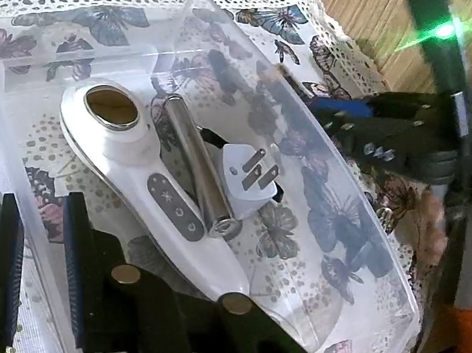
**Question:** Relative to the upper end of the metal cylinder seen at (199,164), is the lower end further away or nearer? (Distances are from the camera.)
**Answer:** Nearer.

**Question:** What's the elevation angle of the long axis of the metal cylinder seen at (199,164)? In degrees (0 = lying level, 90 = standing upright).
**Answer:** 8 degrees.

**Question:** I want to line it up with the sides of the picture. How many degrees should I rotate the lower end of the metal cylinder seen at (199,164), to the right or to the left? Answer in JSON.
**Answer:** {"turn": "left", "degrees": 21}

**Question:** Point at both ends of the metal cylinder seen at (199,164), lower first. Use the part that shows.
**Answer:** (224,234) and (171,94)

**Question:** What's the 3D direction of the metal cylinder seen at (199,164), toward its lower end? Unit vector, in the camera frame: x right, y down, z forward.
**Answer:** x=0.36, y=0.79, z=-0.49

